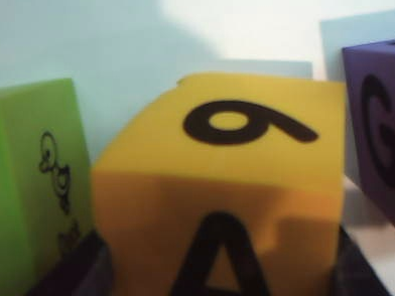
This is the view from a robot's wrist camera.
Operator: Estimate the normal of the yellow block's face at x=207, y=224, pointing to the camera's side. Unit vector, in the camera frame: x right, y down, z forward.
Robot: (-0.25, 0.35, -0.90)
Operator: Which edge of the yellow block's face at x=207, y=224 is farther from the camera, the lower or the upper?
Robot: lower
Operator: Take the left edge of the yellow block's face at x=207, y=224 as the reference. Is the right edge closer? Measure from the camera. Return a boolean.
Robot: true
